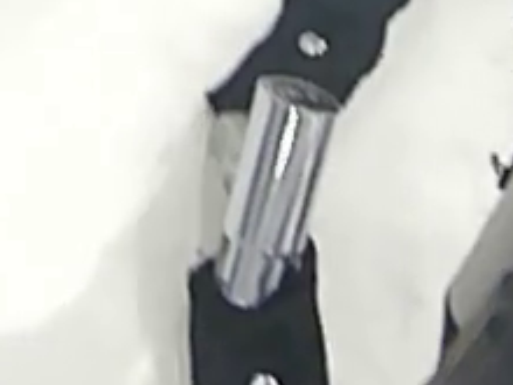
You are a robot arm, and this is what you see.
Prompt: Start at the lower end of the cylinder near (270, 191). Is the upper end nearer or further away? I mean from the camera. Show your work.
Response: Ends: upper (300, 79); lower (239, 307)
Axis, lower to upper (right, down, forward): [0.28, -0.92, -0.27]
Result: Nearer

